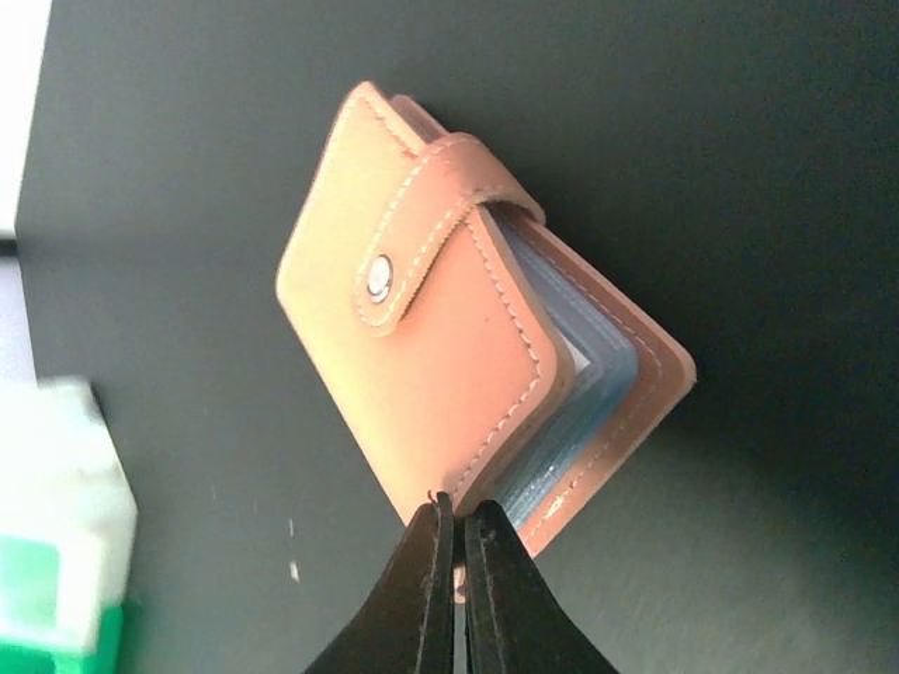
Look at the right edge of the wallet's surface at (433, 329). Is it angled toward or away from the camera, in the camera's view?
Toward the camera.
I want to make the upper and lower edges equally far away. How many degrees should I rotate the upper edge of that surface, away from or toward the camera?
Turn it toward the camera by 3 deg.
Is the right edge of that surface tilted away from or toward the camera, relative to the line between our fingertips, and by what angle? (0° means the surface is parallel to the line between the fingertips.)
Toward the camera by 49 deg.
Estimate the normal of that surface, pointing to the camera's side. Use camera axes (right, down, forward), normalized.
[-0.77, -0.02, -0.64]
